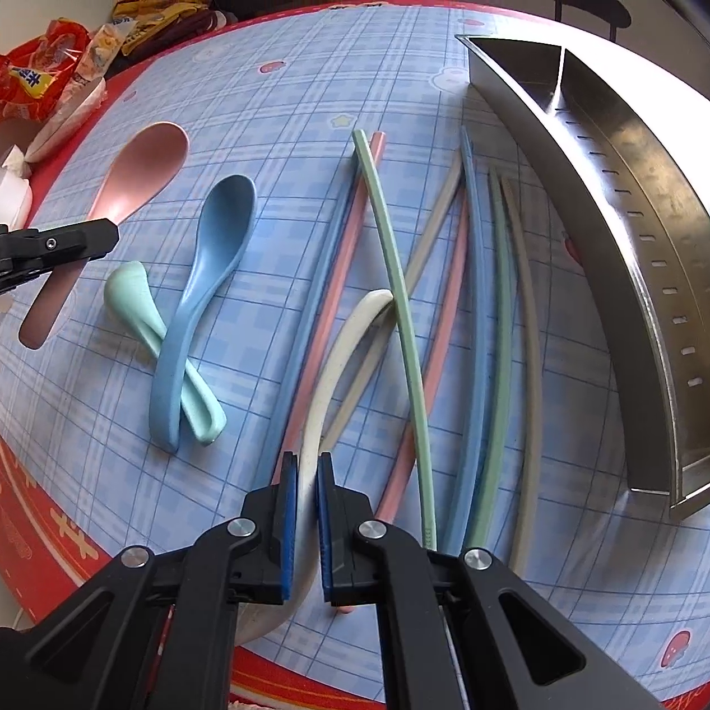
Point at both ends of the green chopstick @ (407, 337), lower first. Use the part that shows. (430, 550) and (356, 129)
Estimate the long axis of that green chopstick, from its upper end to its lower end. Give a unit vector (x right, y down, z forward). x=0.12, y=0.96, z=-0.25
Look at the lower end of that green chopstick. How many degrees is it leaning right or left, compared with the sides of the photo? 10° right.
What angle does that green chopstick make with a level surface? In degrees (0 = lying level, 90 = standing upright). 3°.
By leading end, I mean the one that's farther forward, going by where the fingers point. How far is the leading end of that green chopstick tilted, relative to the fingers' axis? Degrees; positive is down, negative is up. -63
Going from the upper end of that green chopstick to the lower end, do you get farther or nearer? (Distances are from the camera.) Nearer.
